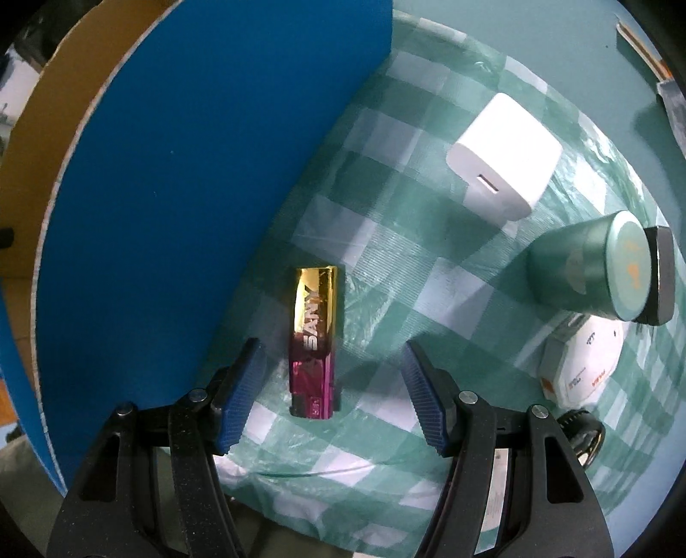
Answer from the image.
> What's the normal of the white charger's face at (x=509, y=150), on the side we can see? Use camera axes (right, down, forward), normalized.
(-0.11, 0.00, -0.99)
